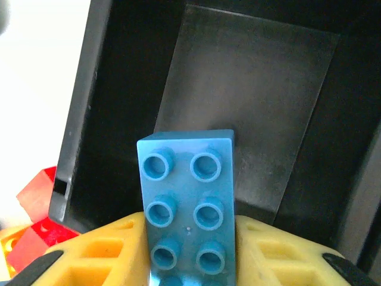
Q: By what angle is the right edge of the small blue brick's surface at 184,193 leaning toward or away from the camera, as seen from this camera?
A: 12 degrees toward.
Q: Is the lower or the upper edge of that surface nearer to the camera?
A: Upper.
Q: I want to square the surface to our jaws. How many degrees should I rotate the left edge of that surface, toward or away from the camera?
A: Turn it 9 degrees toward the camera.
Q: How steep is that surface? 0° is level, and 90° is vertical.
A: 6 degrees.
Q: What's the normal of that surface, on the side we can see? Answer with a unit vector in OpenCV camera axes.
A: [-0.17, 0.15, -0.97]
